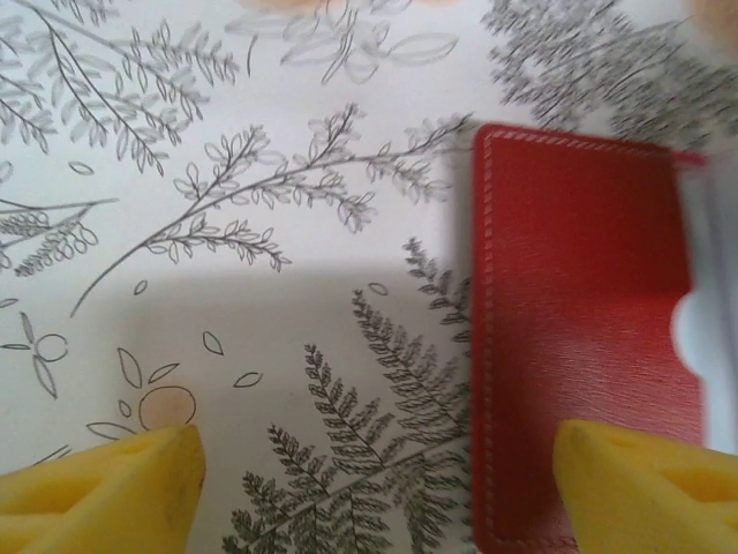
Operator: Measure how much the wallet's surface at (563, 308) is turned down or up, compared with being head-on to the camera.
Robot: 5 degrees up
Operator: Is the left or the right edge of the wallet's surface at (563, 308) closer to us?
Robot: left
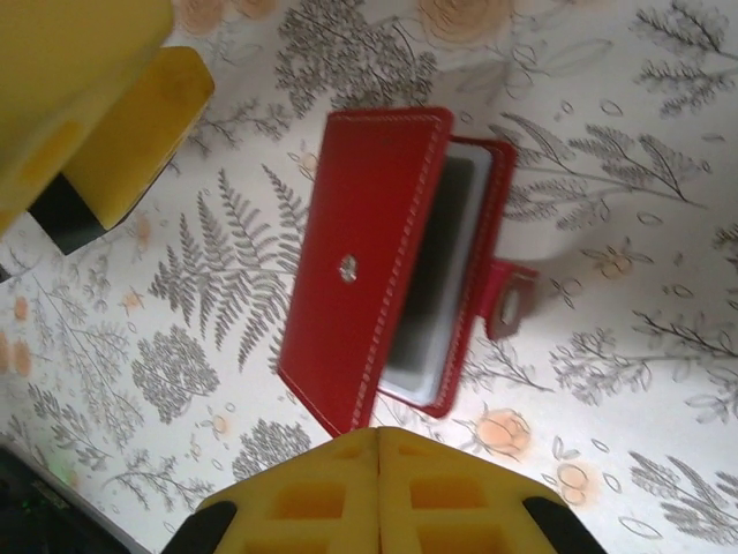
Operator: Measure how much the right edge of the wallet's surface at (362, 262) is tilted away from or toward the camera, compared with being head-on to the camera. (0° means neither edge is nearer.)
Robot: 56 degrees toward
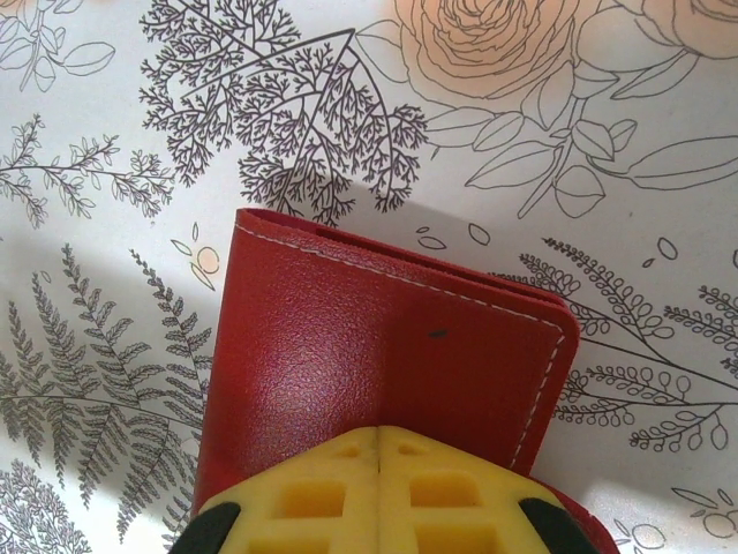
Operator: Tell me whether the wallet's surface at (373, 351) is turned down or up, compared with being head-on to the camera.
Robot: down
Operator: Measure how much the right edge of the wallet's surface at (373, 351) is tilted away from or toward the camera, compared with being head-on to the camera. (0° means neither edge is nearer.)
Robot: 17 degrees toward
